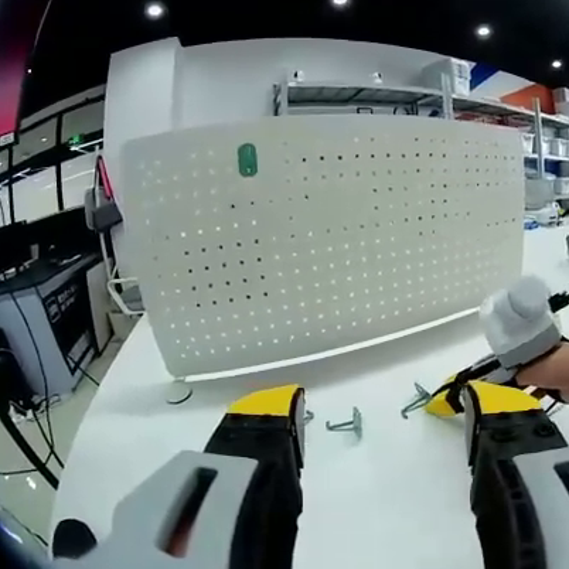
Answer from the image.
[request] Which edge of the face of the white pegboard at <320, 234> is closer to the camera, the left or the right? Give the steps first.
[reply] Normal (right, down, forward): [0.11, 0.31, -0.94]
Result: left
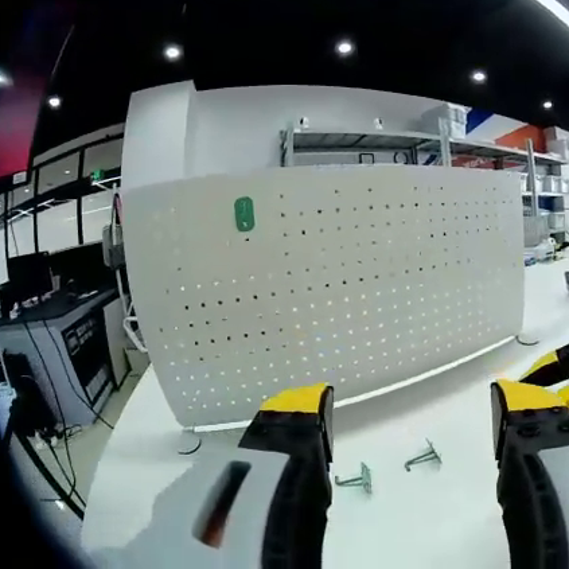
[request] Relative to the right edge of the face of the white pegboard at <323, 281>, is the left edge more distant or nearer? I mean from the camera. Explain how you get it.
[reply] Normal (right, down, forward): [0.08, 0.19, -0.98]
Result: nearer
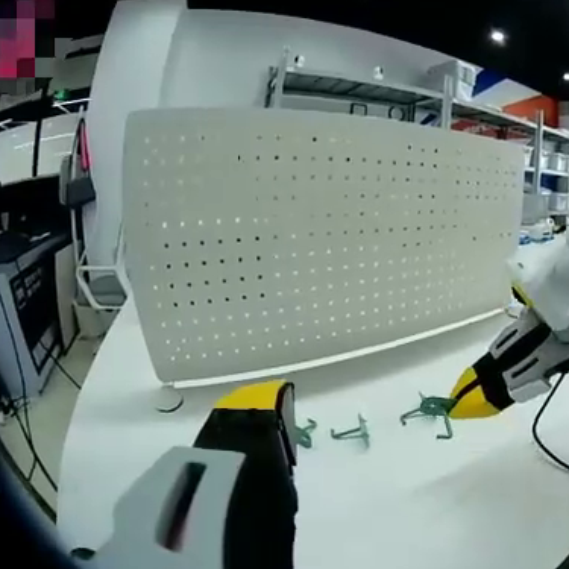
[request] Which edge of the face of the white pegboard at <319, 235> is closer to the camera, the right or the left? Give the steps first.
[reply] Normal (right, down, forward): [0.19, 0.30, -0.93]
Result: left
